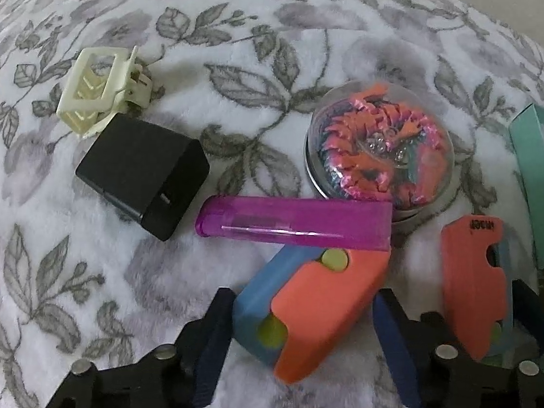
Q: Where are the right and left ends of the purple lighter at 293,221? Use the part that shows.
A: 391,229 and 196,214
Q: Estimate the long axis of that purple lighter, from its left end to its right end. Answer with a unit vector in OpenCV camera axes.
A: (0.94, 0.06, -0.33)
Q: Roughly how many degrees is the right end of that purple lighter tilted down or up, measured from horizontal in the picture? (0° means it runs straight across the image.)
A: down by 4°
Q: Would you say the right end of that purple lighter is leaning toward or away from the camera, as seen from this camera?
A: toward
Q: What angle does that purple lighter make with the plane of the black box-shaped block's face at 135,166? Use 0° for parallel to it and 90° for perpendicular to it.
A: 13°
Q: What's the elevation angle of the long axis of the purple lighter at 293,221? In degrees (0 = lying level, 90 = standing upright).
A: 18°
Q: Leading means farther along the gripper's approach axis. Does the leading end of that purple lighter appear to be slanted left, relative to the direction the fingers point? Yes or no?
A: yes
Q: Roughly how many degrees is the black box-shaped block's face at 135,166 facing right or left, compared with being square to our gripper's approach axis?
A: right by 1°
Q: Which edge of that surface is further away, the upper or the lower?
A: upper
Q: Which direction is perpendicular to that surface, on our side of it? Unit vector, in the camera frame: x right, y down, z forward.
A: (-0.07, -0.37, -0.93)
